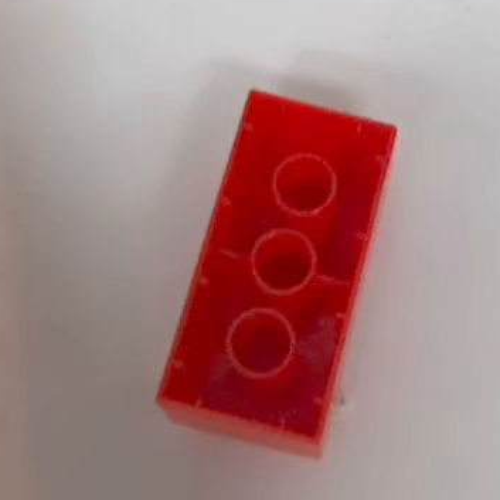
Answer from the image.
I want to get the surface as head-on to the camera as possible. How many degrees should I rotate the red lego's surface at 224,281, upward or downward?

turn it down by 17 degrees

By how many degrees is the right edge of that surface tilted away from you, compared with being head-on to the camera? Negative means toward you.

-8

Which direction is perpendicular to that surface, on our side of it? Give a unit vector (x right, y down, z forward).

(-0.10, -0.33, -0.94)

